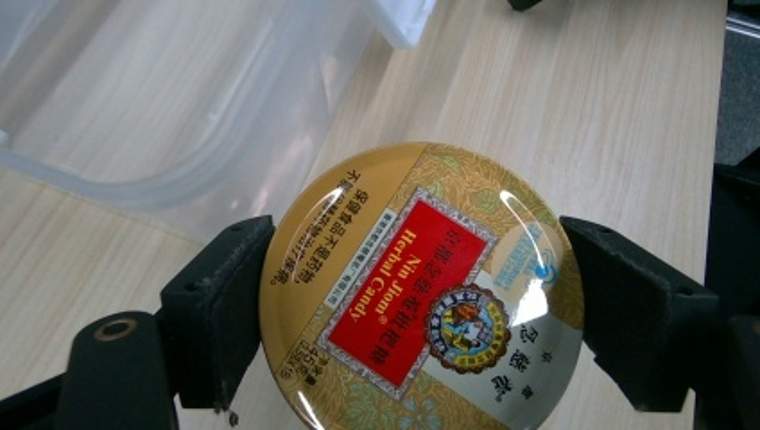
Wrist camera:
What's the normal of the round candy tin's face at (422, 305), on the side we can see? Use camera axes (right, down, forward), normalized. [0.01, -0.16, -0.99]
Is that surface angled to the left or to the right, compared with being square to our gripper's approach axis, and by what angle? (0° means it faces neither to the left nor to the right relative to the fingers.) 1 degree right
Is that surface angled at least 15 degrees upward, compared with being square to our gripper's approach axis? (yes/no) Yes
